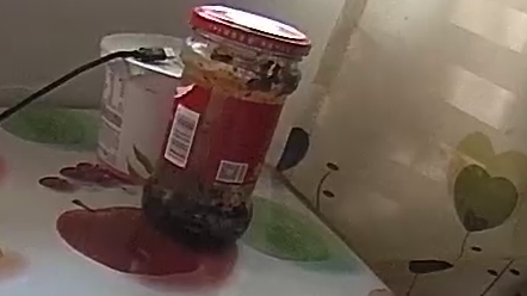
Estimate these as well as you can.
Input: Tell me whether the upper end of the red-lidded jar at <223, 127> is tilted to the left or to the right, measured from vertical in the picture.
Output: right
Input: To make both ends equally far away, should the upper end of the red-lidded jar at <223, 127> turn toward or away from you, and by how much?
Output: turn it 16 degrees away from me
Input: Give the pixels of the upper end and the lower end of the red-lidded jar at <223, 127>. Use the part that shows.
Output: <257, 14> and <189, 243>
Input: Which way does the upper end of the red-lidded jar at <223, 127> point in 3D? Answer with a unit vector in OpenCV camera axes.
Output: (0.29, -0.91, -0.29)
